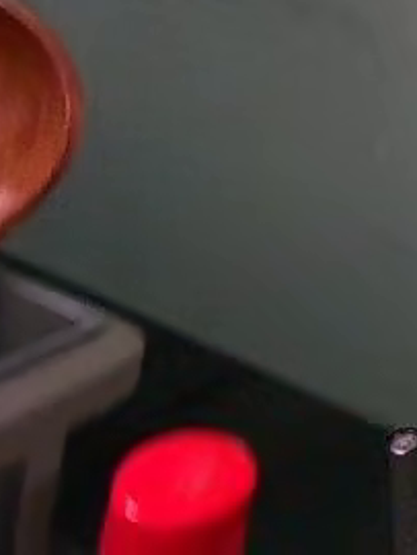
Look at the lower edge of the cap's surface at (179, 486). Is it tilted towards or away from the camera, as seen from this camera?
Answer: towards the camera
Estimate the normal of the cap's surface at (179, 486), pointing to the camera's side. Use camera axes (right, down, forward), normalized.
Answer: x=0.10, y=-0.84, z=-0.54
